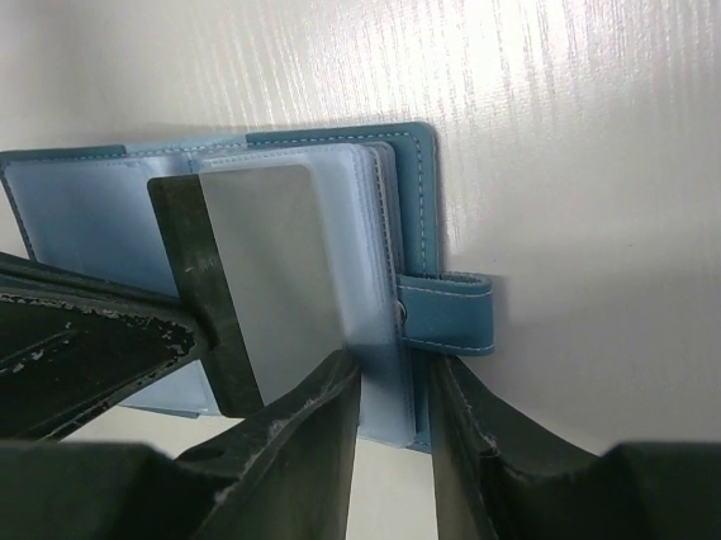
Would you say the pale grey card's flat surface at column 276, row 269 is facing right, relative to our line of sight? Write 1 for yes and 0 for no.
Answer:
0
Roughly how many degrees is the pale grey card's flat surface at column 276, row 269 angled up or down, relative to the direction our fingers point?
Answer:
23 degrees up
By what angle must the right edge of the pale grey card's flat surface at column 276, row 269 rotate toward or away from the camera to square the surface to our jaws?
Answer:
Turn it 17 degrees away from the camera
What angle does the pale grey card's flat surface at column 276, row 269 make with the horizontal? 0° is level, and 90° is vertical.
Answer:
8 degrees
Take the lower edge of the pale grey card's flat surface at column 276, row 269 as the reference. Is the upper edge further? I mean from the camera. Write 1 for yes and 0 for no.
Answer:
0
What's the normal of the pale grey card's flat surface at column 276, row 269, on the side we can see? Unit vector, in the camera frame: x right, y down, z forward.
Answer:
(-0.37, 0.37, -0.85)
